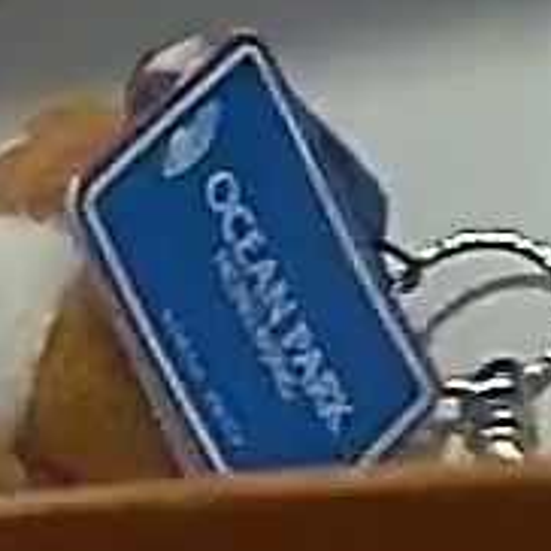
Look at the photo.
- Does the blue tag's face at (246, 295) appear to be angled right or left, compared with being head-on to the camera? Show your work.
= Normal (right, down, forward): [0.70, -0.01, -0.71]
Result: Right
